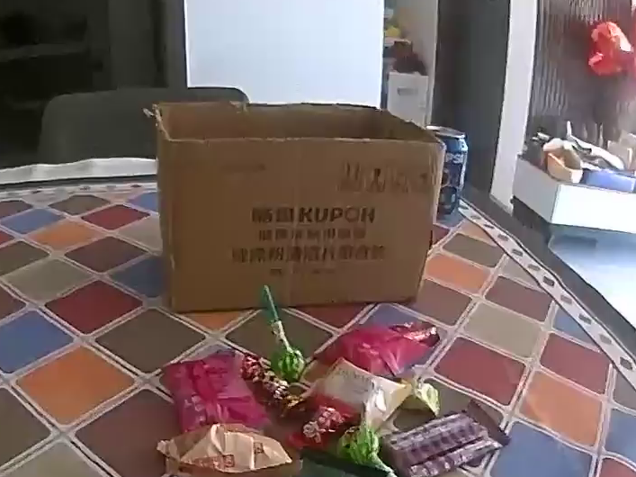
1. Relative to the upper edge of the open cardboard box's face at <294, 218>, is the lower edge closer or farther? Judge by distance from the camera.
Farther.
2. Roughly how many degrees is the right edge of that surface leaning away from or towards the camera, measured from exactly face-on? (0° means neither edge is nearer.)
Away from the camera by 15°.
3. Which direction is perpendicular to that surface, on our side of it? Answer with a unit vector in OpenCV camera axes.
x=0.27, y=0.43, z=-0.86
